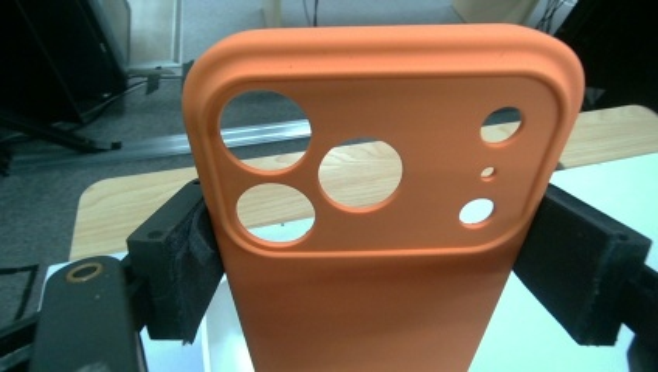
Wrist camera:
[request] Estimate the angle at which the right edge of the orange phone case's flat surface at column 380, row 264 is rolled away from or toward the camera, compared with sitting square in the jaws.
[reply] 0 degrees.
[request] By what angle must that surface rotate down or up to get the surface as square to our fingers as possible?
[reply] Turn it up by 13 degrees.
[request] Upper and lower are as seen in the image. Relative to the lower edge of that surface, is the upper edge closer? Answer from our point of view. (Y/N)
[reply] Y
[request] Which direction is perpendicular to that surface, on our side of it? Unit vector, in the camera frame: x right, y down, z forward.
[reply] x=0.00, y=0.51, z=-0.86
